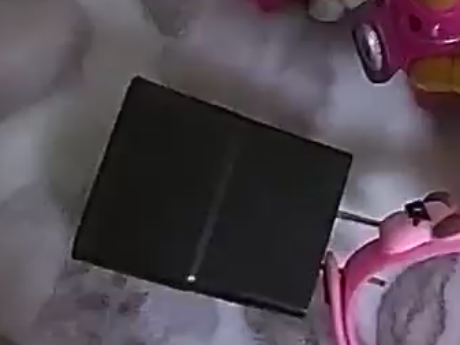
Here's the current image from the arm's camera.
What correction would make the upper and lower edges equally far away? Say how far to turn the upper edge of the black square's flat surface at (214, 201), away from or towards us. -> turn it 5° towards us
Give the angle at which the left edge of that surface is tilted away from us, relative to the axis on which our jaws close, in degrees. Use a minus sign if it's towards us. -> 1
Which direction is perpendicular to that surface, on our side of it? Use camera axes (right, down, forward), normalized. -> x=0.01, y=-0.11, z=-0.99
